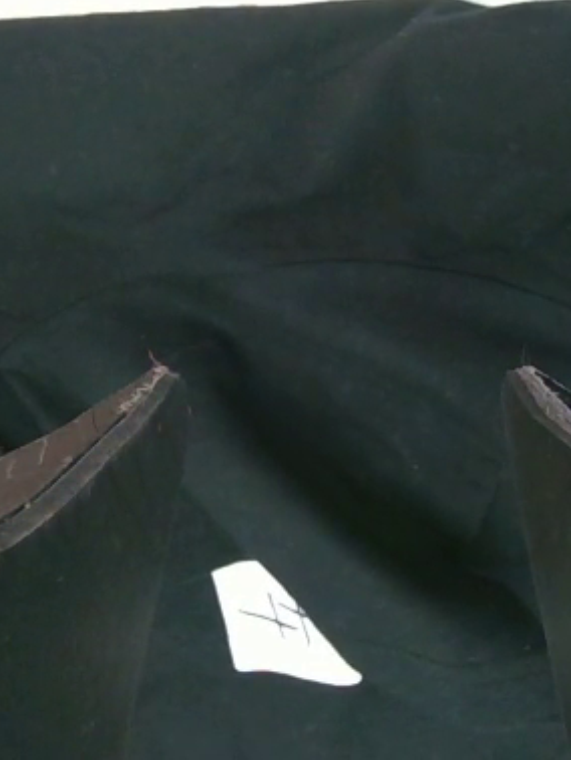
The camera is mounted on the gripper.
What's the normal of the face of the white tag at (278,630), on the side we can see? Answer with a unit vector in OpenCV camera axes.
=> (-0.26, 0.44, -0.86)
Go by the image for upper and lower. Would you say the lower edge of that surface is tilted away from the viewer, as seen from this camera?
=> yep
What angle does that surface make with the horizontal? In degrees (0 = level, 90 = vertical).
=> 1°
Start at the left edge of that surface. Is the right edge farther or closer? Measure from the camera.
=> closer
